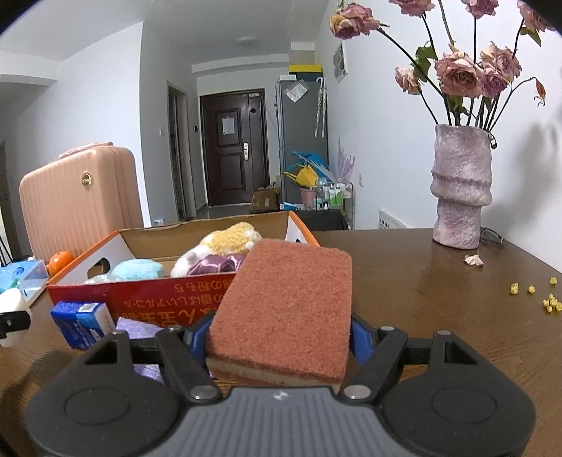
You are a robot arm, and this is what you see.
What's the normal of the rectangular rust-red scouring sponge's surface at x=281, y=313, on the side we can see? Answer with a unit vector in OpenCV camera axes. x=0.02, y=-0.84, z=-0.54
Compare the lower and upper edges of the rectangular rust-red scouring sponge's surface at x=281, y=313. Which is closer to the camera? The lower edge
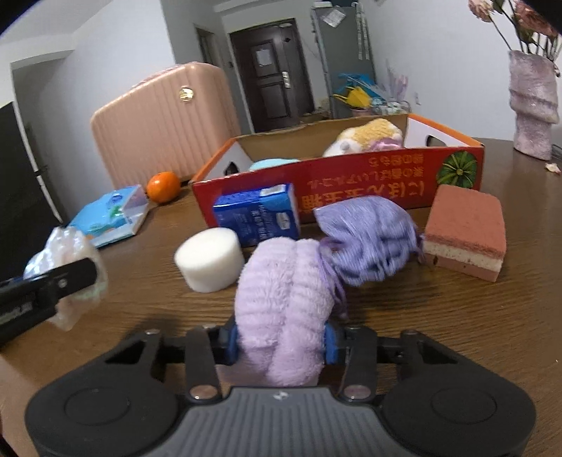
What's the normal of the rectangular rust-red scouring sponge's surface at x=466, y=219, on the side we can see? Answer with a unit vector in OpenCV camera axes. x=-0.23, y=-0.82, z=-0.52
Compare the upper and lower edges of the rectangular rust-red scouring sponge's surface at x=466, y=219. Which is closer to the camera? The lower edge
